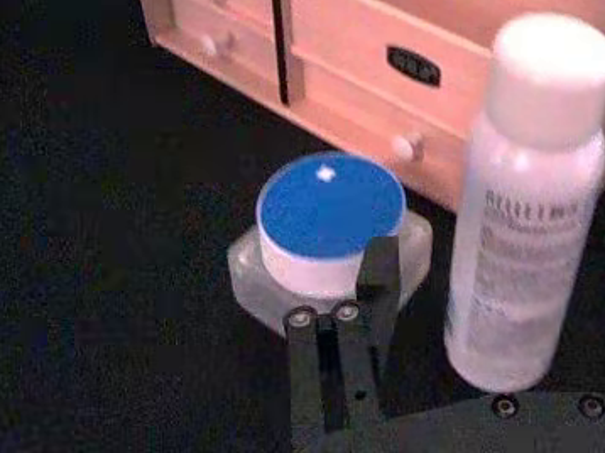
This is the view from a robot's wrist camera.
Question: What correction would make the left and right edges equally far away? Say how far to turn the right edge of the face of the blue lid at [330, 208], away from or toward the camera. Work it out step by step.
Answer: Normal (right, down, forward): (-0.08, -0.66, -0.74)
Result: Turn it 4 degrees away from the camera.

